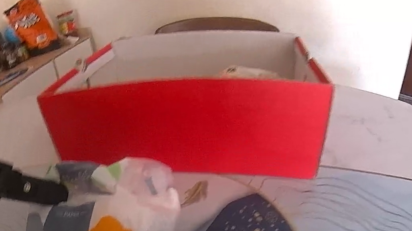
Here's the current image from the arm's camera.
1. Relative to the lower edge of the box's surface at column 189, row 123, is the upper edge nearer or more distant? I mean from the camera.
nearer
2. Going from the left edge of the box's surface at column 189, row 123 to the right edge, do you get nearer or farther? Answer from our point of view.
nearer
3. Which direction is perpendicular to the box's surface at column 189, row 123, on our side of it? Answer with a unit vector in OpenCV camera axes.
x=-0.11, y=0.51, z=-0.86
